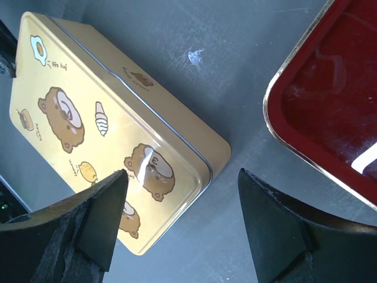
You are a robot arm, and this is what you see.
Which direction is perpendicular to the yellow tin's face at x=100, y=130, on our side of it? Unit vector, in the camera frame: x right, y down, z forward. [-0.46, 0.28, -0.84]
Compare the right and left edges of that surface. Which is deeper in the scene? the left edge
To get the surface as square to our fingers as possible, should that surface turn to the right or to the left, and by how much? turn it to the right by 32 deg
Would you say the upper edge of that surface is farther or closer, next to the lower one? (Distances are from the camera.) closer
